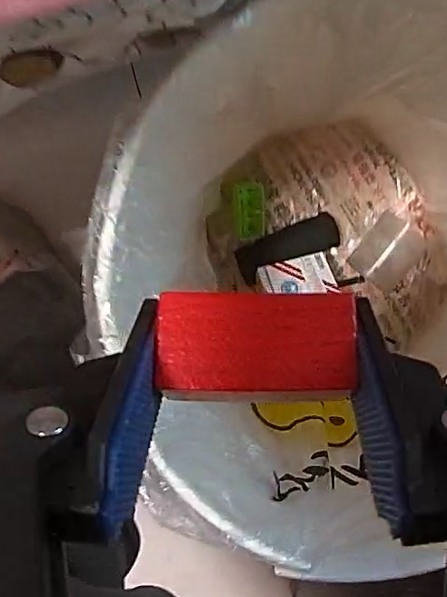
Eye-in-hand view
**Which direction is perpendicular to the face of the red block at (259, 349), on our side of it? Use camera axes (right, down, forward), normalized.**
[-0.09, -0.21, -0.97]

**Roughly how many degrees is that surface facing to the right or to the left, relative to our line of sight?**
2 degrees left.

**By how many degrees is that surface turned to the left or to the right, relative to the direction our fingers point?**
3 degrees left.

